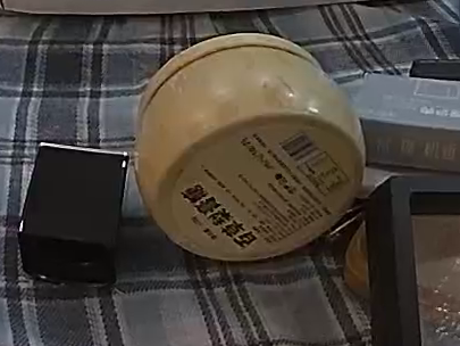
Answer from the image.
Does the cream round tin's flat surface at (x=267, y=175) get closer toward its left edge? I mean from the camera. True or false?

True.

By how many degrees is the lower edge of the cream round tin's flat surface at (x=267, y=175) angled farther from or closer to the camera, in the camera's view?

Farther from the camera by 44 degrees.

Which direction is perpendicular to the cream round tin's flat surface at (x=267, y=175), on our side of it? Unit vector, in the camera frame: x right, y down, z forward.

(0.18, 0.68, -0.71)

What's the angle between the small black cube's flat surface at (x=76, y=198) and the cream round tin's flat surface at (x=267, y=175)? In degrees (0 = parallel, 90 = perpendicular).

83 degrees.

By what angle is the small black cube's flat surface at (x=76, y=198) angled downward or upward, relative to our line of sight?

Upward by 37 degrees.

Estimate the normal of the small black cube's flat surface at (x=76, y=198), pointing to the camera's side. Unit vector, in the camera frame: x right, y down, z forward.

(0.09, -0.64, -0.77)

